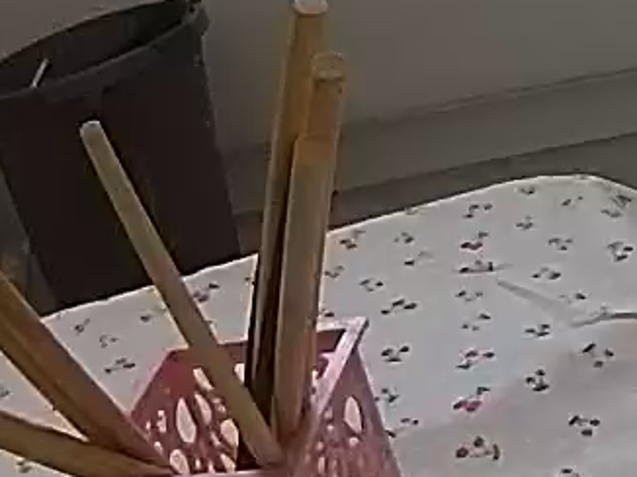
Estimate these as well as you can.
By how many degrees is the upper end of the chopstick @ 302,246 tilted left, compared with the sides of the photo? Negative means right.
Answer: -6
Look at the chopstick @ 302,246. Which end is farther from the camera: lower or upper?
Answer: Lower.
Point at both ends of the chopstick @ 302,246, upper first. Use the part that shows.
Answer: 329,54 and 287,440
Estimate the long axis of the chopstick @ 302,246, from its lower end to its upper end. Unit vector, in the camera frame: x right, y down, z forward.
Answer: (0.09, -0.73, -0.68)
